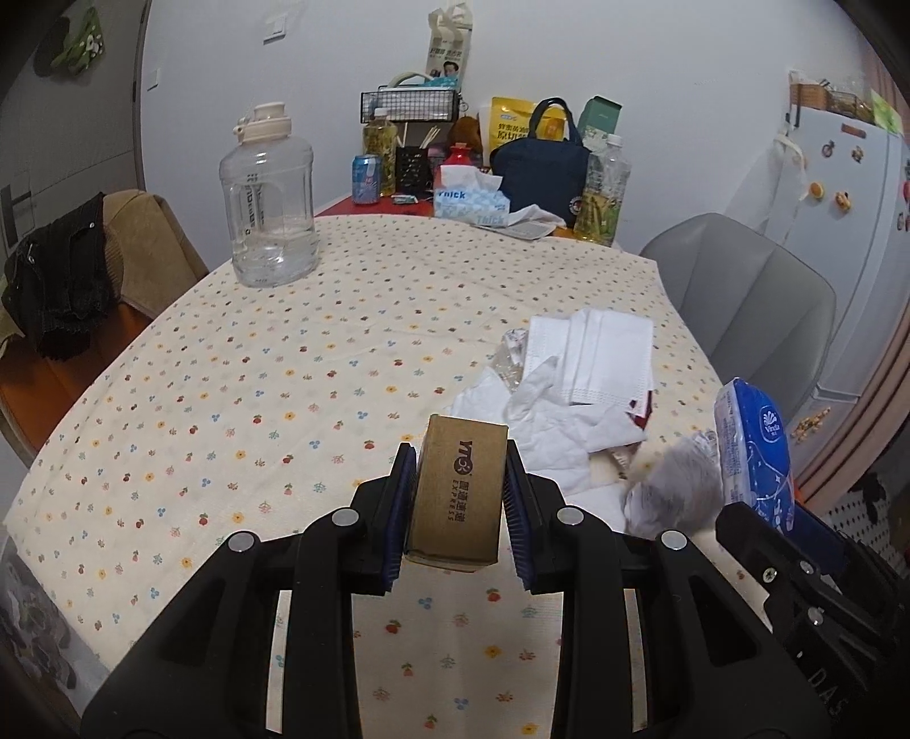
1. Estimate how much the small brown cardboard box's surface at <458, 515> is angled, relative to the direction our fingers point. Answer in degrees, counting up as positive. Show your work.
Normal (right, down, forward): x=0.10, y=-0.46, z=-0.88
Fingers: x=-0.01, y=-0.28, z=0.96
Result: 44
